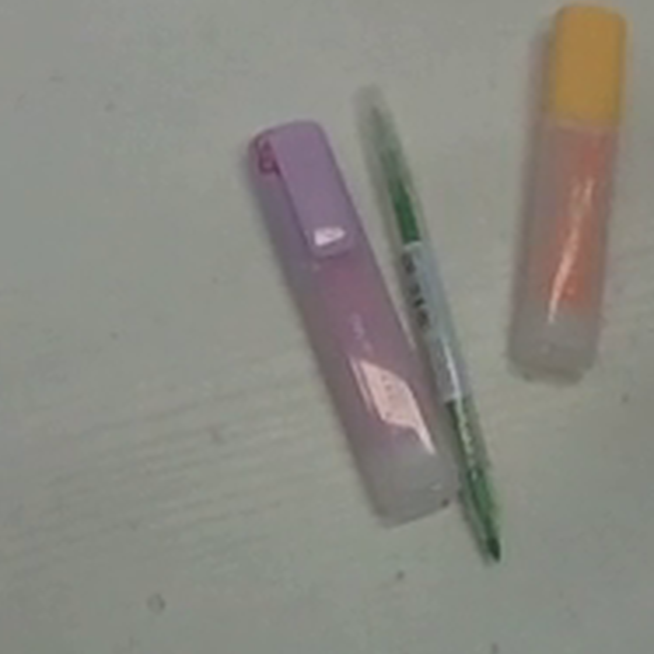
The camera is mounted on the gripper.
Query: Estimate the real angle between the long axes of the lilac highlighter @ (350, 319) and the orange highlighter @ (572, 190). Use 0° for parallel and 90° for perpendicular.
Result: 30 deg
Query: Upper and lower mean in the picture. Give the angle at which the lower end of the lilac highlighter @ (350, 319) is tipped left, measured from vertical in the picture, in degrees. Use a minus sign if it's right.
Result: -20
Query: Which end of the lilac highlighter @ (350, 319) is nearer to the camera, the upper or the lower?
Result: The lower end
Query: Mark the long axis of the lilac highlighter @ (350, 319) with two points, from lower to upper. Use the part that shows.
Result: (423, 515) and (279, 126)
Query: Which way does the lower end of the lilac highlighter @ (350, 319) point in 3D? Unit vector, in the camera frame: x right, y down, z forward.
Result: [0.34, 0.92, -0.18]
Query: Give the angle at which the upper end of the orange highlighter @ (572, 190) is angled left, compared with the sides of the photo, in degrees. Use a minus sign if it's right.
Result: -7
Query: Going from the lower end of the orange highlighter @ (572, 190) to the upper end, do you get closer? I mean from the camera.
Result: No
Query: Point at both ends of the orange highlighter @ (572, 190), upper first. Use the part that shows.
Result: (595, 5) and (548, 375)
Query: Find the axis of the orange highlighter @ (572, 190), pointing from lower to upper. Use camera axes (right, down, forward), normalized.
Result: [0.18, -0.96, 0.24]
